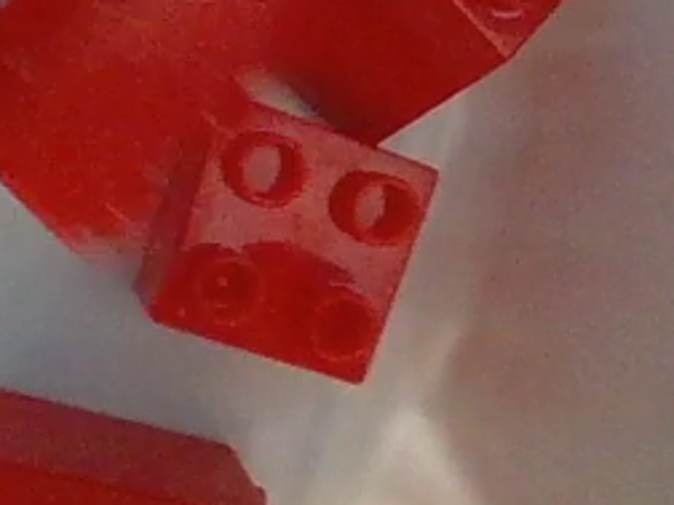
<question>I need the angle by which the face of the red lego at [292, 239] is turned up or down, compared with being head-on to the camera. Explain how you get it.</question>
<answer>Normal (right, down, forward): [0.24, 0.13, -0.96]
Result: down by 7°</answer>
